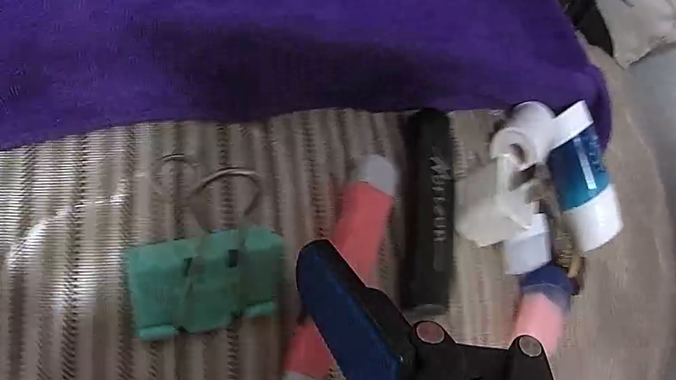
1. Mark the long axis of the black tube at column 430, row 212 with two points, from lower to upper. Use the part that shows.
column 422, row 315 and column 425, row 110
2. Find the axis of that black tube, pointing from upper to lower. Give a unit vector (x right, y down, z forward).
[-0.07, 0.91, -0.41]
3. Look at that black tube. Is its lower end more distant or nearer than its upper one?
nearer
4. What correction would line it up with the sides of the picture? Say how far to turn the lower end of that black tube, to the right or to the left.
turn it right by 1°
